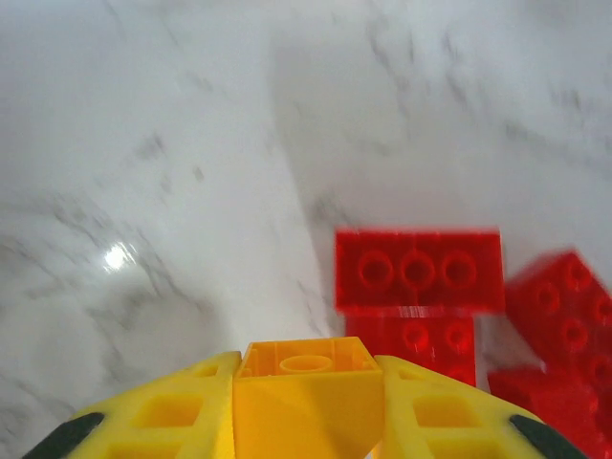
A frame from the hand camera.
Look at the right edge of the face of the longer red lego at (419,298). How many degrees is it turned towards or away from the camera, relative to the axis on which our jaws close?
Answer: towards by 1 degree
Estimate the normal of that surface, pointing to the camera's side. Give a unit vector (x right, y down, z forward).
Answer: (-0.02, -0.15, -0.99)
